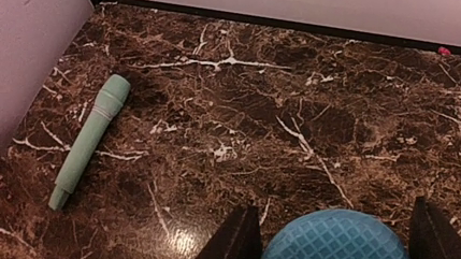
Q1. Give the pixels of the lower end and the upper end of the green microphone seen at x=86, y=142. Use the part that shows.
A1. x=54, y=210 and x=123, y=77

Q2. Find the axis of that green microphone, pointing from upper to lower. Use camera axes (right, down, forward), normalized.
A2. (-0.39, 0.87, -0.29)

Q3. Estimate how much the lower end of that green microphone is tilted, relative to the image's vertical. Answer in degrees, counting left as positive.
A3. 27

